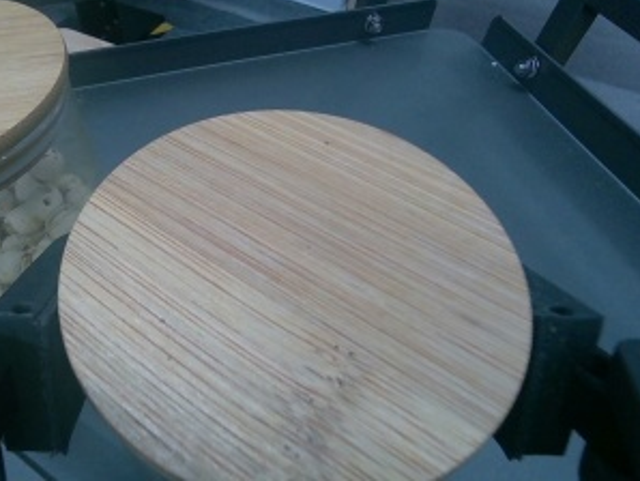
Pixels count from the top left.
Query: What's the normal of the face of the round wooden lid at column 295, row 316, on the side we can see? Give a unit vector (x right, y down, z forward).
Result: [0.14, -0.50, -0.85]
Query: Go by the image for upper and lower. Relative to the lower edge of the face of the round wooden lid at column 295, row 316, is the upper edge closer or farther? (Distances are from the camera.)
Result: farther
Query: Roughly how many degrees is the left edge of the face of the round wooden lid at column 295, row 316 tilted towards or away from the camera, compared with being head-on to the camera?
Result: towards the camera by 6 degrees
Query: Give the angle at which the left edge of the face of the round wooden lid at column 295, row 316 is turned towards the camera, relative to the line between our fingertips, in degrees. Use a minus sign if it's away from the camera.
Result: -3
